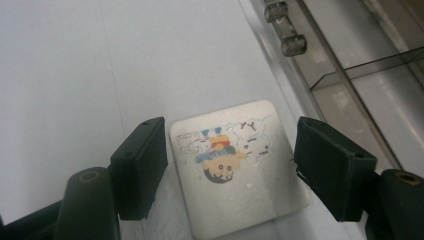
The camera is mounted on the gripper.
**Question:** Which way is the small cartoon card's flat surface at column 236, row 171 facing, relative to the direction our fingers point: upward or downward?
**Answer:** Up.

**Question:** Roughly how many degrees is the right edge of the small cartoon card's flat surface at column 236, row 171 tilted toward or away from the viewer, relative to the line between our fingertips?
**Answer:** 1° away.

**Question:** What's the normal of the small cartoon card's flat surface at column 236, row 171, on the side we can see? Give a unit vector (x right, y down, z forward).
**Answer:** (0.03, -0.31, -0.95)

